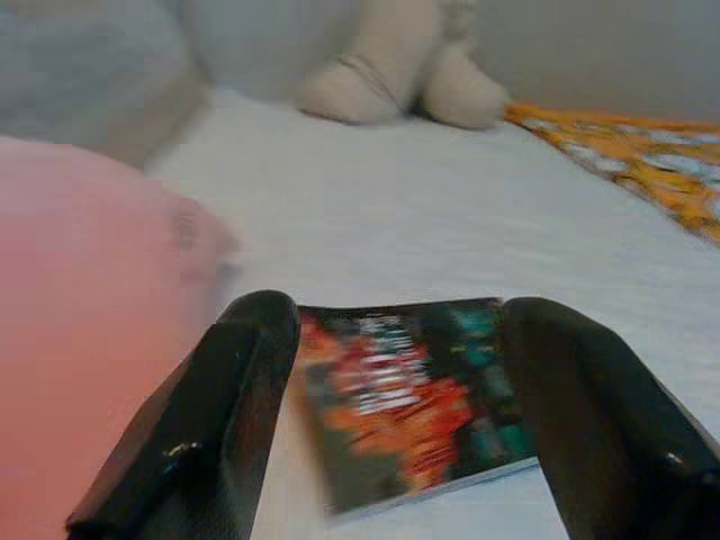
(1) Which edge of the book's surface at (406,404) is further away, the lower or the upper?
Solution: upper
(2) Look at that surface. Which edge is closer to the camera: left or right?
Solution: left
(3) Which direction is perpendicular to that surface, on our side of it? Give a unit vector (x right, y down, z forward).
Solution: x=0.19, y=-0.81, z=-0.56
